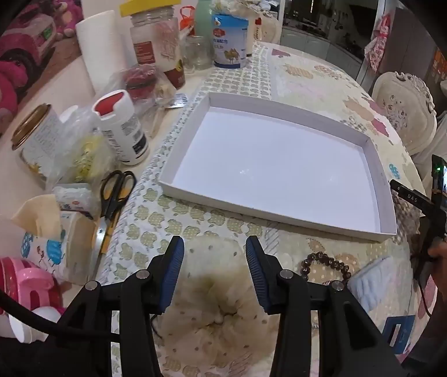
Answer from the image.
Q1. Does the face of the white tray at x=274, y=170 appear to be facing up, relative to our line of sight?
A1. Yes

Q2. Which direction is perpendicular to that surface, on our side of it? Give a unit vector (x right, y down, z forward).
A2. [0.03, -0.51, -0.86]

